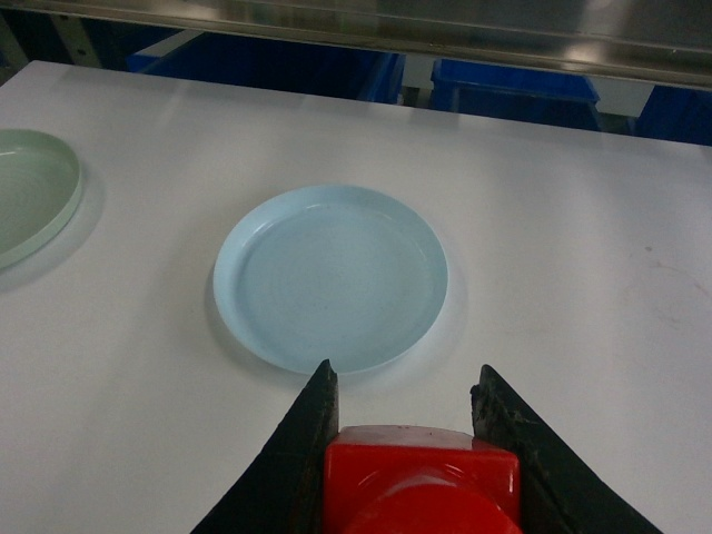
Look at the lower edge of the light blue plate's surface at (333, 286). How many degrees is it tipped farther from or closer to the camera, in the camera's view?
33° closer to the camera
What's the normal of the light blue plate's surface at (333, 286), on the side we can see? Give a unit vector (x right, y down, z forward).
x=0.02, y=-0.59, z=-0.81
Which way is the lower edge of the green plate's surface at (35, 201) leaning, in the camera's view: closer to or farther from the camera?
Closer to the camera
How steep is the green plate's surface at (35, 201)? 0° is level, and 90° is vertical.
3°
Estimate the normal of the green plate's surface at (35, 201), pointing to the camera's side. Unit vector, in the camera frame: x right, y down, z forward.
x=-0.03, y=-0.58, z=-0.82
